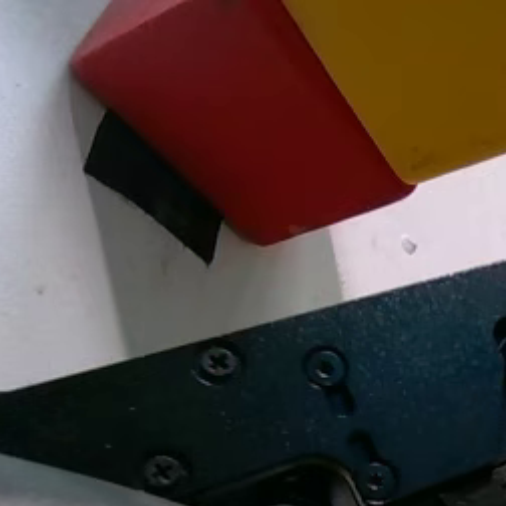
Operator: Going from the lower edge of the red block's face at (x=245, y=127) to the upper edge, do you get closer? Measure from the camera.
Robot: Yes
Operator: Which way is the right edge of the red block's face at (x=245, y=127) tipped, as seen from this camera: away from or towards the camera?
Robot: Towards the camera
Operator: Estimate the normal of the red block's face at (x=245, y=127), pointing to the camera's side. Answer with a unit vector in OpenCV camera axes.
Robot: (-0.35, 0.66, -0.66)
